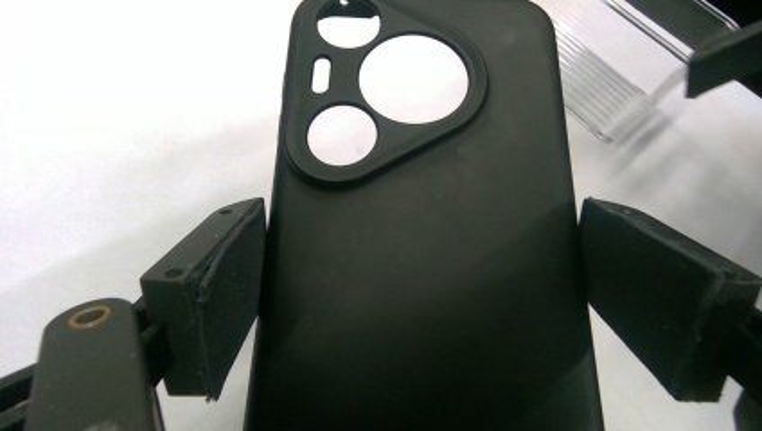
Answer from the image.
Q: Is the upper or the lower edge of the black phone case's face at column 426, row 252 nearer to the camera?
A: The lower edge.
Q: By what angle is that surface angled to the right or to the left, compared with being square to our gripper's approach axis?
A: 1 degree to the right.
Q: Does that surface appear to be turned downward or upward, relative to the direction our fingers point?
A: Upward.
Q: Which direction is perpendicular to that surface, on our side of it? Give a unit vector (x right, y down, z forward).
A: (0.01, -0.27, -0.96)
